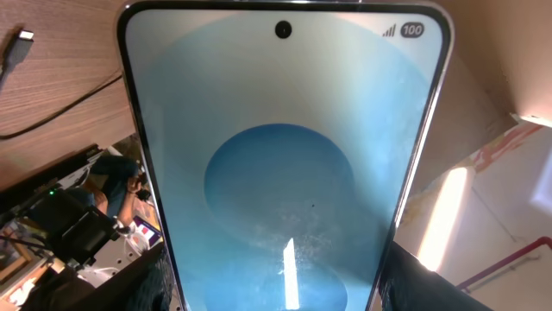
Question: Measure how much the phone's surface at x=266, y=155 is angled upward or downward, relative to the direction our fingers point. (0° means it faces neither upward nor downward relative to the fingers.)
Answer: 1 degree upward

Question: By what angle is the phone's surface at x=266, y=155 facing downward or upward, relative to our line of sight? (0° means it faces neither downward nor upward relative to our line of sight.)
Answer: 25 degrees downward

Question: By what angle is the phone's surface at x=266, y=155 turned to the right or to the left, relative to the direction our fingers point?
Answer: 0 degrees

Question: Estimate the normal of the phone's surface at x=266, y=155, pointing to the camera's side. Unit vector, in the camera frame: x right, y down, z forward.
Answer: [-0.01, 0.42, -0.91]

